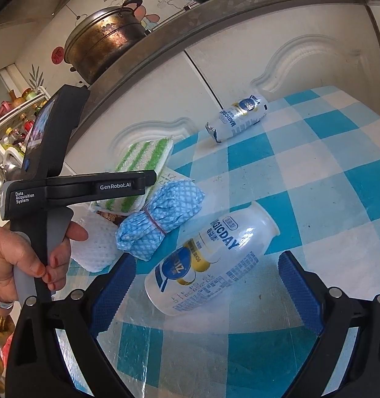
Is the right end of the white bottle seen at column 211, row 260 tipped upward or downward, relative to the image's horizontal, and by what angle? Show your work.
Ends: right column 267, row 212; left column 153, row 303
Result: Up by 39°
